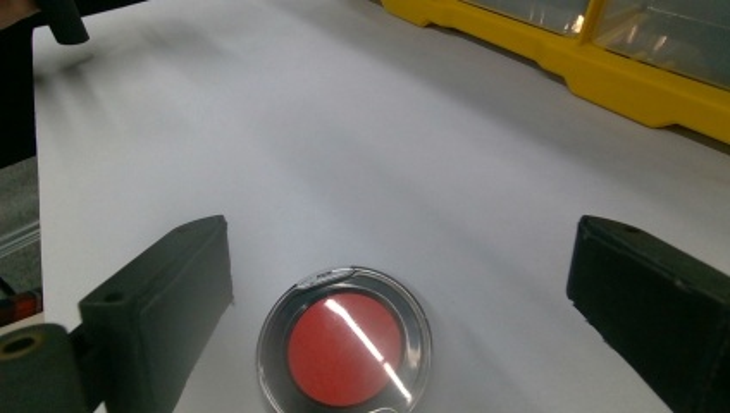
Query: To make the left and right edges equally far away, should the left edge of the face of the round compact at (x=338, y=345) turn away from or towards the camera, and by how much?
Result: turn it 9 degrees towards the camera
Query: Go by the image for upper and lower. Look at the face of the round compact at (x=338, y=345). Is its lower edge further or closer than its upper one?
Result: closer
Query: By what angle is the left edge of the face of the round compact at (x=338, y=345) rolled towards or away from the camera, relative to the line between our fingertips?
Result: 6 degrees away
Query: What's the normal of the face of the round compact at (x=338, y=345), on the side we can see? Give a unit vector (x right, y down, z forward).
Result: (-0.09, -0.65, -0.75)
